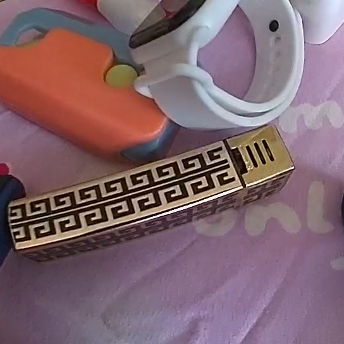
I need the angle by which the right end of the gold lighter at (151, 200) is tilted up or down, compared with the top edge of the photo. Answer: 17° up
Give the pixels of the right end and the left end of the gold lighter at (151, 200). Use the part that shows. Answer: (289, 152) and (10, 237)
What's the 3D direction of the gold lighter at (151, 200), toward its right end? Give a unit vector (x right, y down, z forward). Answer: [0.95, -0.31, 0.06]
